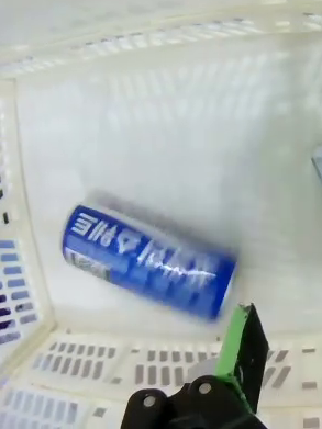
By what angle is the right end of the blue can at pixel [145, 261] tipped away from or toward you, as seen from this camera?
Toward by 9°.
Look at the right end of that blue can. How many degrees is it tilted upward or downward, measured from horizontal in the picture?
Down by 23°.
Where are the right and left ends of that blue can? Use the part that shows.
[227, 292] and [66, 224]
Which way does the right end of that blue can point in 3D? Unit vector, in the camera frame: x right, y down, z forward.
[0.92, 0.37, -0.16]
